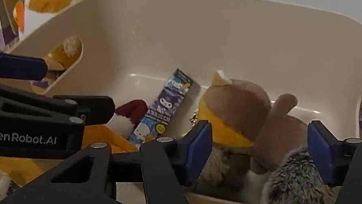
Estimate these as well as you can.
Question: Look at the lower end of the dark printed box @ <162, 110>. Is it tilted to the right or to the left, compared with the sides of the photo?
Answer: left

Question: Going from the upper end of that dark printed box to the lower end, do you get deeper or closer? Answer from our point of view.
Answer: closer

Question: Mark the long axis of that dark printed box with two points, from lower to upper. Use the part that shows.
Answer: <138, 145> and <187, 75>

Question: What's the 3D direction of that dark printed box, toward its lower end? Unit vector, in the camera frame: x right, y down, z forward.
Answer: x=-0.42, y=0.63, z=-0.65

